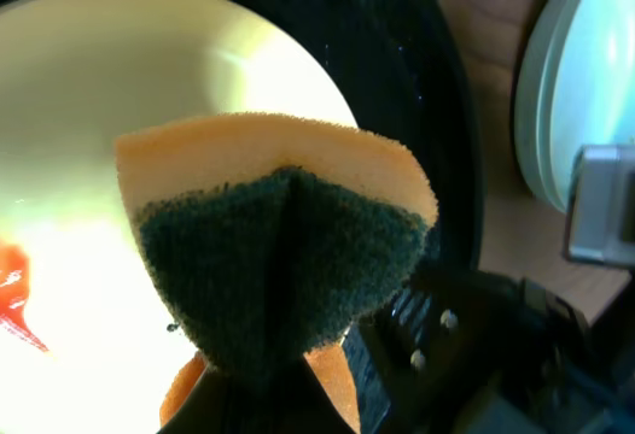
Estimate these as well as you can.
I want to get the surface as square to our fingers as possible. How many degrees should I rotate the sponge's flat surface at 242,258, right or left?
turn it 7 degrees left
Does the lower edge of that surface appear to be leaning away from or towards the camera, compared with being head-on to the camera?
away
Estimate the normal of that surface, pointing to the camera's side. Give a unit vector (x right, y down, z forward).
[0.25, 0.31, -0.92]
